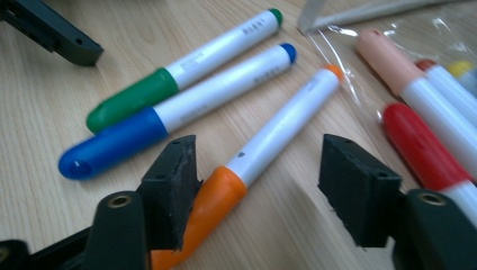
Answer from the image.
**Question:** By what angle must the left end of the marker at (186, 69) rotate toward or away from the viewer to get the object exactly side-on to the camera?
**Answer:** Turn it 25 degrees away from the viewer

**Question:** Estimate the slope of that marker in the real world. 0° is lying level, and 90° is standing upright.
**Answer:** 2 degrees

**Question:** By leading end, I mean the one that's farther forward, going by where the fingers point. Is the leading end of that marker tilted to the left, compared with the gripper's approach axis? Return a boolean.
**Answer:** False

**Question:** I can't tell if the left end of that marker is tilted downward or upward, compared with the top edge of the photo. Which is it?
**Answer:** Downward

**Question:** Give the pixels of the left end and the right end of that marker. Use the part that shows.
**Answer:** (87, 126) and (282, 16)

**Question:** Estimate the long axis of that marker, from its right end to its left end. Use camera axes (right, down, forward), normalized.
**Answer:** x=-0.73, y=0.56, z=-0.38

